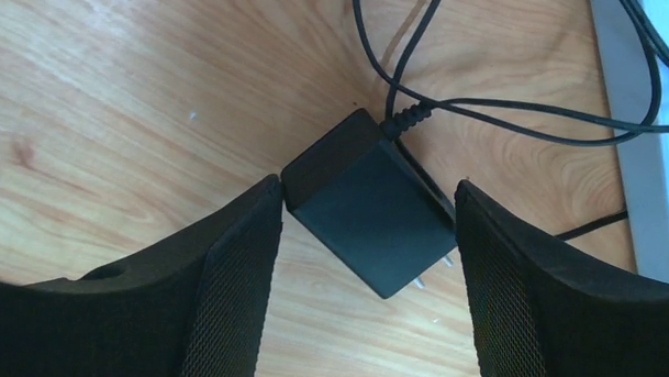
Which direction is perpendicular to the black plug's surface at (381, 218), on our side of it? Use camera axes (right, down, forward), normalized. (0.14, 0.48, -0.87)
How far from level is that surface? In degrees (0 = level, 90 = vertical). 4°
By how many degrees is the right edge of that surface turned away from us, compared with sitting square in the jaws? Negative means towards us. 12
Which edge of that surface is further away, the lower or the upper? lower
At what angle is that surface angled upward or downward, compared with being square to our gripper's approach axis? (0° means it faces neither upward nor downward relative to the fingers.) 28° up
